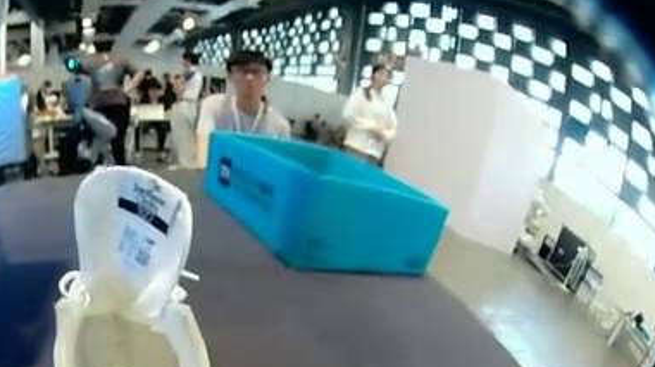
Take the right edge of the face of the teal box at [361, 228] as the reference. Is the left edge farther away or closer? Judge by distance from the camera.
closer
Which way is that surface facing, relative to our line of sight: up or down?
down
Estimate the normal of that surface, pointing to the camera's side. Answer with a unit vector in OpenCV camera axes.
(0.56, 0.31, -0.77)
